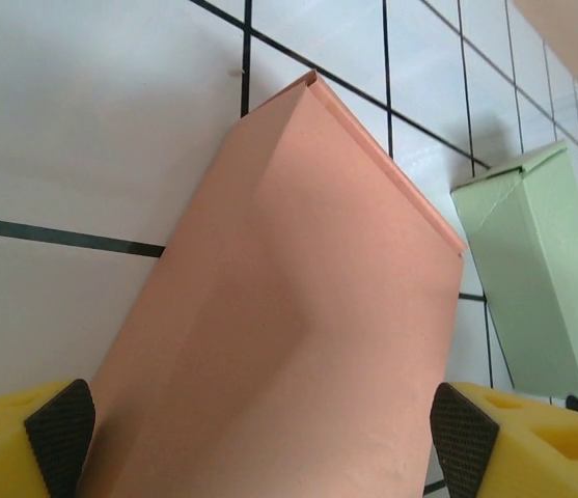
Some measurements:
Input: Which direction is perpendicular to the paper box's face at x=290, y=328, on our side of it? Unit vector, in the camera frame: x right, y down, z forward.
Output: x=0.68, y=-0.16, z=-0.72
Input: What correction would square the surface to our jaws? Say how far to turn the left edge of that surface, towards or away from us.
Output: Turn it away from us by 39°
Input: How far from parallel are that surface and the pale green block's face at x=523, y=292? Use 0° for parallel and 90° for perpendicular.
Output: 88°
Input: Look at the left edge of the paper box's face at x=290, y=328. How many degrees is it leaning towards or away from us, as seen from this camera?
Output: Towards by 43°
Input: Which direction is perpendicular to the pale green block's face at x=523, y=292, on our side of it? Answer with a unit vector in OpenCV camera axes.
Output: x=-0.65, y=0.38, z=-0.65
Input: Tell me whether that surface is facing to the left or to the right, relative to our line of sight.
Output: Left
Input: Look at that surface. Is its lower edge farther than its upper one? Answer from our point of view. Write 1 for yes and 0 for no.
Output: 1
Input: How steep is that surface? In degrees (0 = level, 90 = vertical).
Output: 89°
